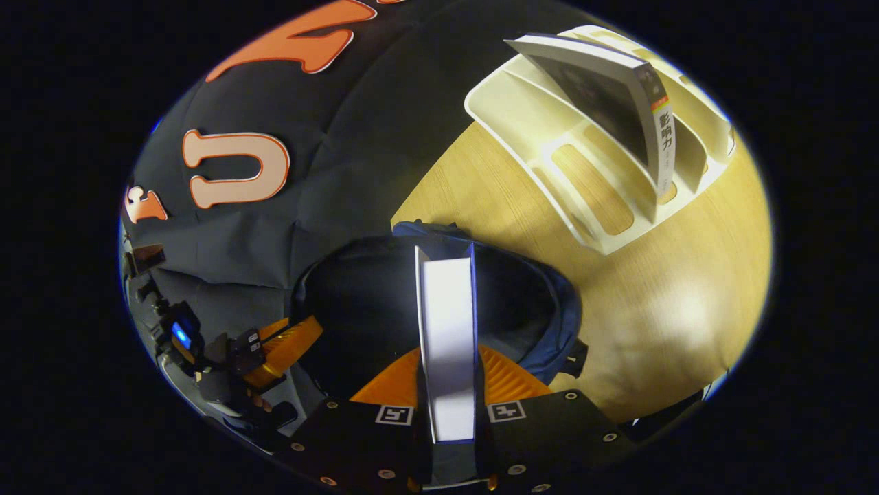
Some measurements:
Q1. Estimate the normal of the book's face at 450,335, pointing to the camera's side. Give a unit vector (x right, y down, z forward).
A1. (-0.10, -0.21, -0.97)

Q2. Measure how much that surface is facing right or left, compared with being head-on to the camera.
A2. 3 degrees left

